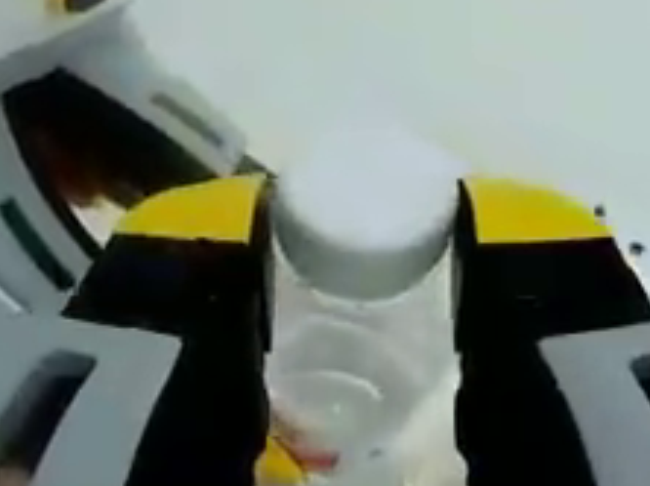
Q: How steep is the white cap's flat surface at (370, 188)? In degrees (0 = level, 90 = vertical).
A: 8 deg
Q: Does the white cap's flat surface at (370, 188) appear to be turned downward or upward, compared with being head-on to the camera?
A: Up
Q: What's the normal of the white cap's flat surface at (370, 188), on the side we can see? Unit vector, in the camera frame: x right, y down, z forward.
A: x=0.06, y=-0.49, z=-0.87
